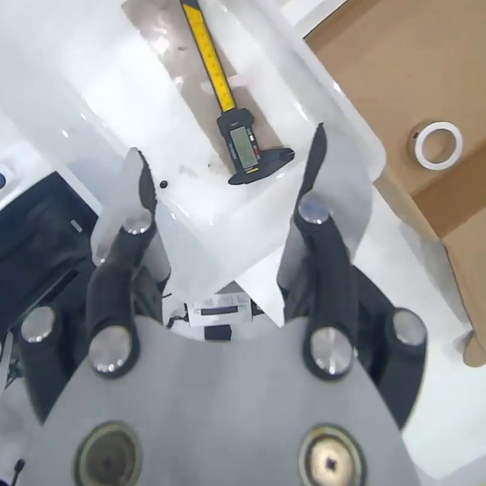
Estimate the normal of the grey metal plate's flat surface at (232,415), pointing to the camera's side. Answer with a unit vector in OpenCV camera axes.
x=0.04, y=-0.63, z=-0.77
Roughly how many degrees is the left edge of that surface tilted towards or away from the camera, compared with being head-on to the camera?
Towards by 1°
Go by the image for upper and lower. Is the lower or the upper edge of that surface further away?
Upper
